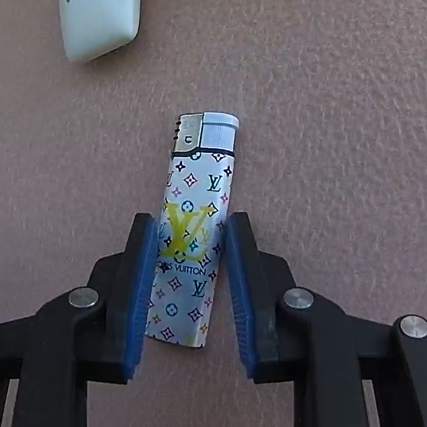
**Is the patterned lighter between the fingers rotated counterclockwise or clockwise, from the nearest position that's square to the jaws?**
CW

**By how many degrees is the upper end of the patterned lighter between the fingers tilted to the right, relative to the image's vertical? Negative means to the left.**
8

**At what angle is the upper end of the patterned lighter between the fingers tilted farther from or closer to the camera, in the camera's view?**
0 degrees

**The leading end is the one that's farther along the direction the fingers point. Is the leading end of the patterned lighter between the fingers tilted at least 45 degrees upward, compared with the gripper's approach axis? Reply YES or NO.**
YES

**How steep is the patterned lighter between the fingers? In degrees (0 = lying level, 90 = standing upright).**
1 degree

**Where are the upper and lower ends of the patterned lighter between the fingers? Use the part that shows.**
[207, 110] and [175, 346]

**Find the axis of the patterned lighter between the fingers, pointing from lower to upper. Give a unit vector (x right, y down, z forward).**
x=0.12, y=-0.99, z=0.05

